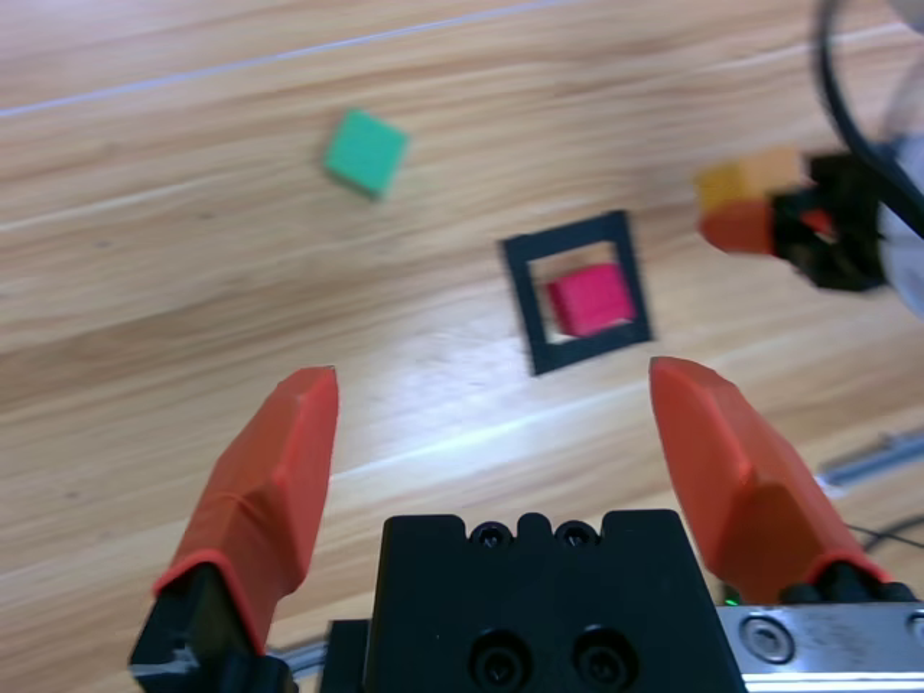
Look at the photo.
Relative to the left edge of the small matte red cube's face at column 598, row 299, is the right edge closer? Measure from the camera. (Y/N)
N
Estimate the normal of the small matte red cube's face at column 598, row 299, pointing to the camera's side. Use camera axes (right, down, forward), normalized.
[0.20, 0.07, -0.98]
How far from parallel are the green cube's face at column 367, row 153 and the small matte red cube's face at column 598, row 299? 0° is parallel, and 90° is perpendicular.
3 deg.
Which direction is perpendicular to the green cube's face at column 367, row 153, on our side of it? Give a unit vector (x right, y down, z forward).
[0.15, 0.07, -0.99]
